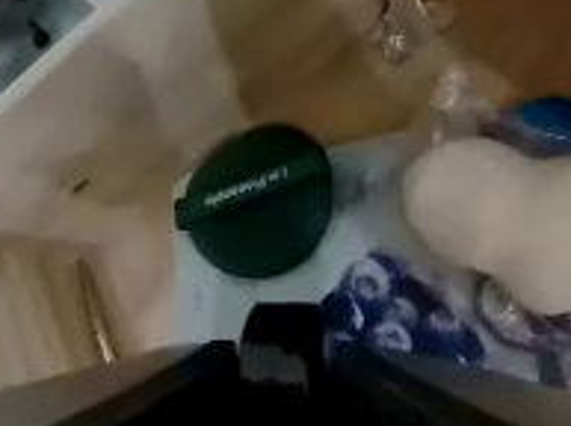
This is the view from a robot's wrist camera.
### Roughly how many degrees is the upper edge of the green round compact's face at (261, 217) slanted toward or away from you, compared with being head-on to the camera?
3° toward.

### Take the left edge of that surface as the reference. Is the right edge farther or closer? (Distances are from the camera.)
Closer.

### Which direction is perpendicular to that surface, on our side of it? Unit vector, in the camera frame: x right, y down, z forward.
[-0.27, 0.05, -0.96]

